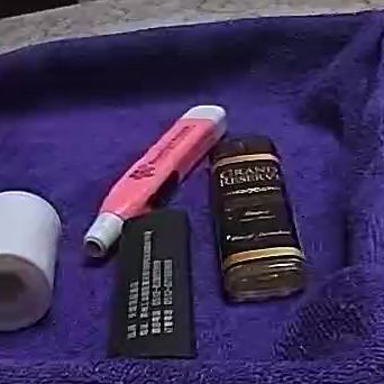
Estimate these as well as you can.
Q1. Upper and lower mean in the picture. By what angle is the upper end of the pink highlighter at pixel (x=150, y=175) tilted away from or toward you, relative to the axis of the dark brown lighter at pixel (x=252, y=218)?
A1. 14° toward.

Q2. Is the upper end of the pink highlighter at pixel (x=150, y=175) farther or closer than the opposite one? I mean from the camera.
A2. Farther.

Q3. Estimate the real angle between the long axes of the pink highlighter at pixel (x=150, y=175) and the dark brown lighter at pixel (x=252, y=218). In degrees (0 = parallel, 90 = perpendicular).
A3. 28°.

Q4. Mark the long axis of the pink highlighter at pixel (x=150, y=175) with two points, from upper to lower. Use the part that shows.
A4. (x=221, y=106) and (x=83, y=247)

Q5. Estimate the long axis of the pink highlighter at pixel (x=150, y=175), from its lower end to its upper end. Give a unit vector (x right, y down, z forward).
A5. [0.45, -0.52, 0.72]

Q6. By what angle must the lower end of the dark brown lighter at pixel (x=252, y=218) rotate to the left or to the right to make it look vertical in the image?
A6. Turn it 8° left.

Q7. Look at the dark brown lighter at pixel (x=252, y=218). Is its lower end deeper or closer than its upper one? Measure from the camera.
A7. Closer.

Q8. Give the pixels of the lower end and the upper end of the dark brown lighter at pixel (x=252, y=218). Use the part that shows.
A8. (x=264, y=299) and (x=242, y=138)

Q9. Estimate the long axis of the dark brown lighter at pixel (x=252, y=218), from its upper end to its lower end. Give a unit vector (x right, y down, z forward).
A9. [0.01, 0.53, -0.85]

